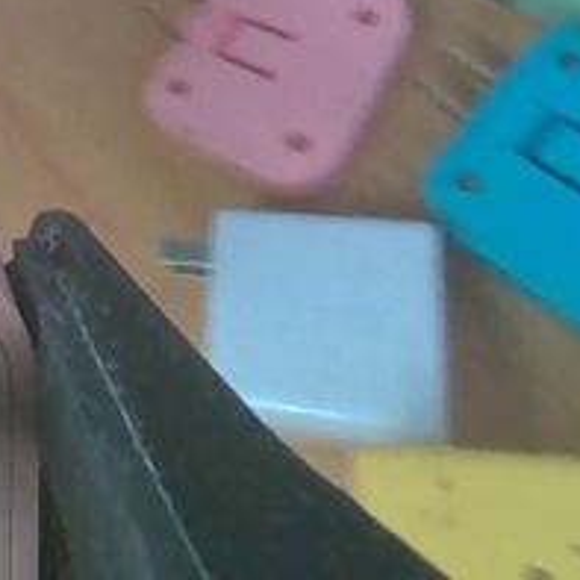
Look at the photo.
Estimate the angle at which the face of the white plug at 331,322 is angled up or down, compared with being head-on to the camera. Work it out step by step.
Normal (right, down, forward): [-0.16, -0.25, -0.95]
Result: 14 degrees up
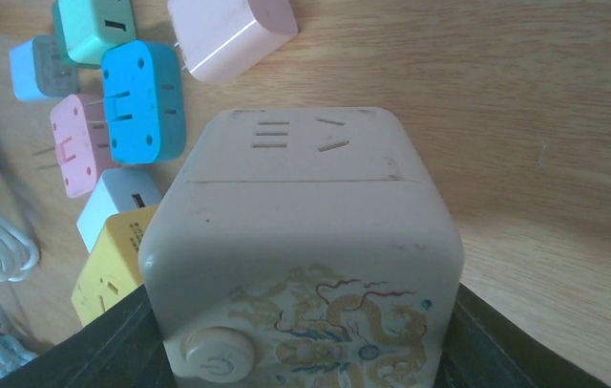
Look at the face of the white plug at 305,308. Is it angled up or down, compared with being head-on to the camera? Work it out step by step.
Normal (right, down, forward): [0.00, 0.52, -0.86]
Result: down
